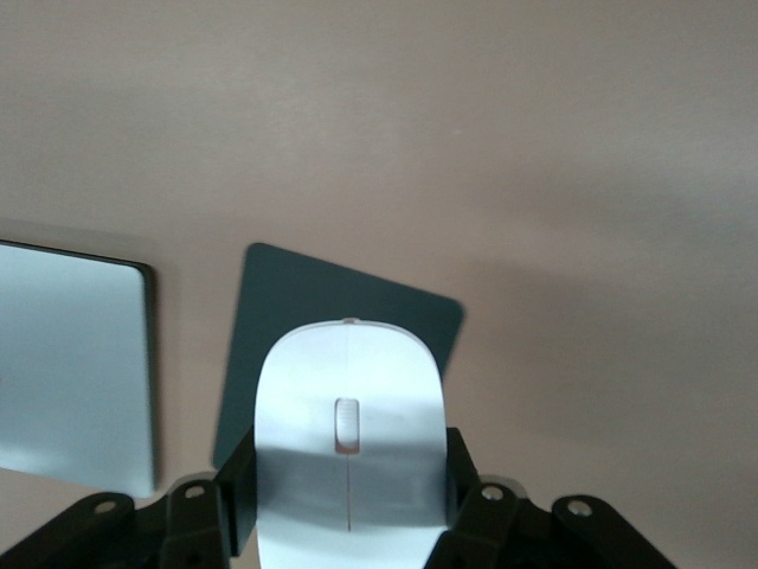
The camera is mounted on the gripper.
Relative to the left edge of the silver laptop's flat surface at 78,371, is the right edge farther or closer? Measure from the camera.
Closer

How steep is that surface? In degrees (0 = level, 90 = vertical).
1 deg

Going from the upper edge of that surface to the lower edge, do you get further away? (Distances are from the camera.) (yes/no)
Yes

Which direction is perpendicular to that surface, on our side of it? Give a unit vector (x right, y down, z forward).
x=-0.15, y=0.28, z=-0.95

